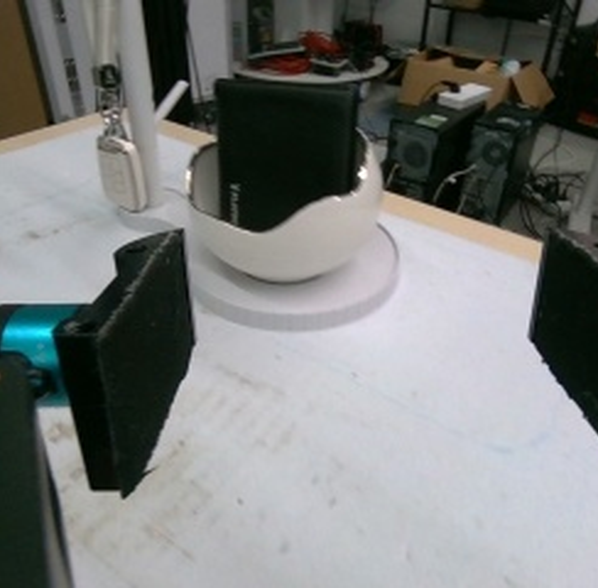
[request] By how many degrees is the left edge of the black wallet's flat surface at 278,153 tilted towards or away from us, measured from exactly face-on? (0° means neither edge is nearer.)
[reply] Away by 26°.
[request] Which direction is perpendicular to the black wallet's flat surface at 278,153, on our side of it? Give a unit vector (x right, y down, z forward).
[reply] [-0.40, 0.29, -0.87]
